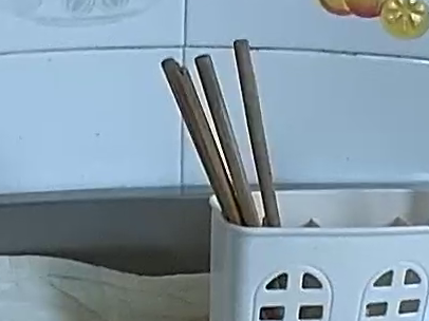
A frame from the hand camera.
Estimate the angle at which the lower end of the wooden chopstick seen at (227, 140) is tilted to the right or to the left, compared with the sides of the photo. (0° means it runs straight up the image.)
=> 16° to the right
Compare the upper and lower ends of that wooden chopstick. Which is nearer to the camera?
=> the upper end
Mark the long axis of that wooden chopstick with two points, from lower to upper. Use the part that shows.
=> (252, 227) and (201, 53)
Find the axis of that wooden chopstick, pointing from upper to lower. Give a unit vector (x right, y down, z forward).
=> x=0.25, y=0.82, z=0.52
